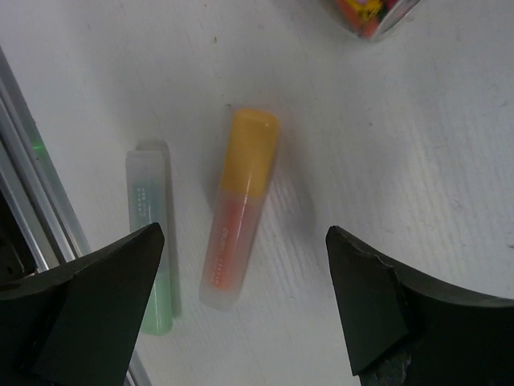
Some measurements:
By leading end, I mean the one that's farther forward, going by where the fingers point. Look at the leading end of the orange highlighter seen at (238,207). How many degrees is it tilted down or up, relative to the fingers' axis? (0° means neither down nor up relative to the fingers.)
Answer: 61° up
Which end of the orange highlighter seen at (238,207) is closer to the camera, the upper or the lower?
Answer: the upper end
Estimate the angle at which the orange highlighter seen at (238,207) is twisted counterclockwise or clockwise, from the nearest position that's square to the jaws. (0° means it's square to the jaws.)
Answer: 15° clockwise
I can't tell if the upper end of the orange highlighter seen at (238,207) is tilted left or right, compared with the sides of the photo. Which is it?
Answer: right
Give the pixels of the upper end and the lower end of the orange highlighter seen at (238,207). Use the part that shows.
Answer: (260,110) and (214,307)
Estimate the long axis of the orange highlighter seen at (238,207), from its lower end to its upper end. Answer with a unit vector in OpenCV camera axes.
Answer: (0.23, -0.91, -0.35)
